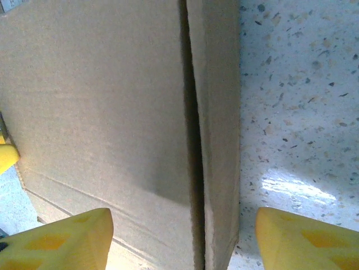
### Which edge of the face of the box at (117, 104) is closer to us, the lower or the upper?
upper

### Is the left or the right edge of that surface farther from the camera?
left

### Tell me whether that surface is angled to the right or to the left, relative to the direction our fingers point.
left

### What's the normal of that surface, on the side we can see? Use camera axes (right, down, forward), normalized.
[-0.56, 0.31, -0.77]

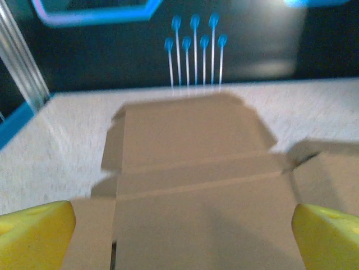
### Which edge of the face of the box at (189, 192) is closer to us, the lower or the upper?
lower

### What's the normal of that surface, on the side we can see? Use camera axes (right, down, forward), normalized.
[-0.05, -0.79, -0.61]

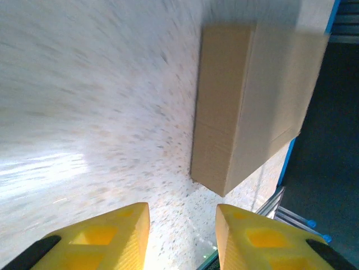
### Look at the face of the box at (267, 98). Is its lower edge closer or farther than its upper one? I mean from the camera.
farther

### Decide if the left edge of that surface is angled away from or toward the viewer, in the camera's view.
toward

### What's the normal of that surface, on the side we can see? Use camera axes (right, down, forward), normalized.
[0.71, 0.34, -0.62]

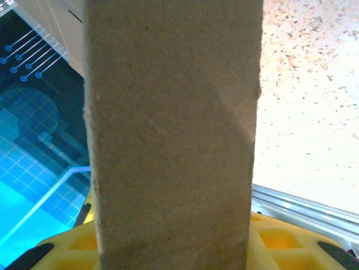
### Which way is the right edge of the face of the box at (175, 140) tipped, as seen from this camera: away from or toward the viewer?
away

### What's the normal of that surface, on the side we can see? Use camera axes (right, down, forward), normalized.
[0.22, 0.12, -0.97]

